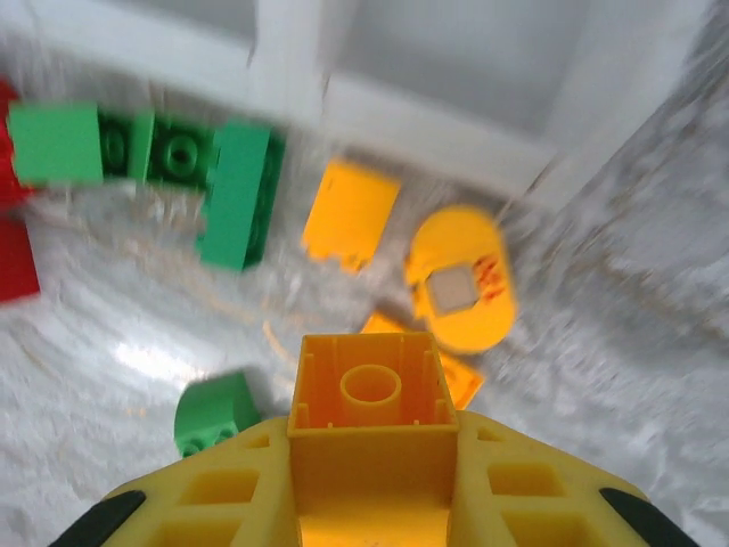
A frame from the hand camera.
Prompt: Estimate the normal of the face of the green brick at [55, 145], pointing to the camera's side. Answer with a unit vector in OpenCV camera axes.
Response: x=-0.06, y=0.15, z=-0.99

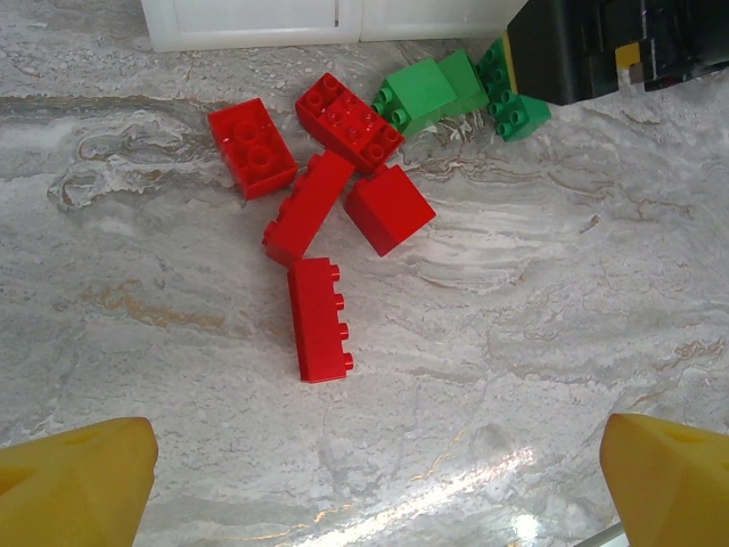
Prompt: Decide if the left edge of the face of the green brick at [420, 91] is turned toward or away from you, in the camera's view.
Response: Toward me.

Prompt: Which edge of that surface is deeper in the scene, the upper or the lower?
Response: The upper edge.

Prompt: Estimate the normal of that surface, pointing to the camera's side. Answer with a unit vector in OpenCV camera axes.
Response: x=0.25, y=-0.20, z=-0.95

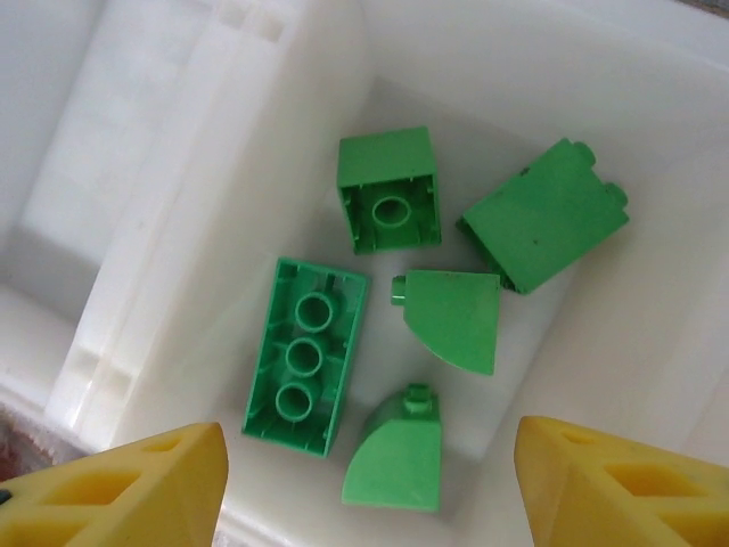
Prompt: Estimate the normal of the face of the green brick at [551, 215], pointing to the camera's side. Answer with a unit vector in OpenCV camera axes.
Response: x=-0.17, y=-0.01, z=-0.99

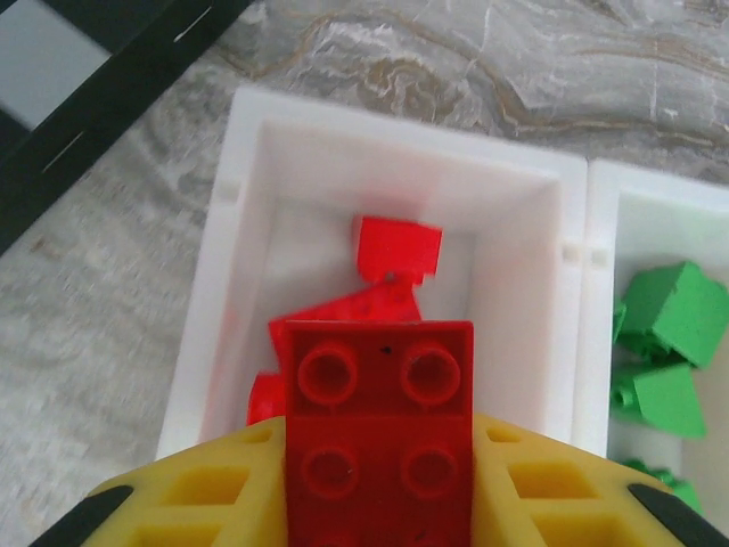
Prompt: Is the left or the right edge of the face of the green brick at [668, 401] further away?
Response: The right edge.

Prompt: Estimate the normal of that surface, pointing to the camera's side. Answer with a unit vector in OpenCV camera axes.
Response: x=0.14, y=-0.15, z=-0.98

